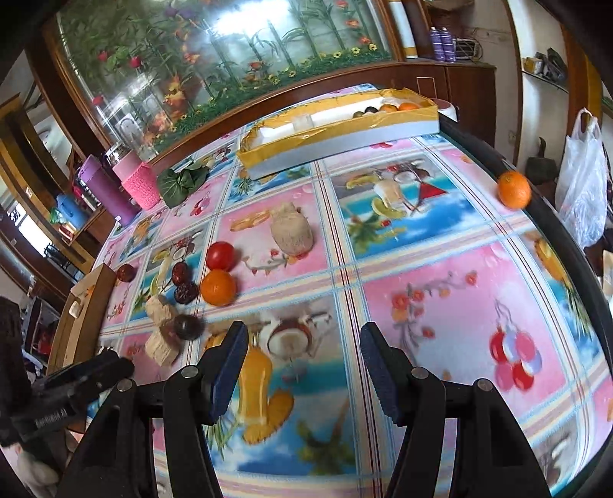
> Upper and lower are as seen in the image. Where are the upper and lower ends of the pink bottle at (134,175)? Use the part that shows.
(114,145) and (156,204)
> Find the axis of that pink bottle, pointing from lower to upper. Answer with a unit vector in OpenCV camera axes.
x=-0.37, y=-0.69, z=-0.62
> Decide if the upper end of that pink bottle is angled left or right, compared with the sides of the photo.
Left
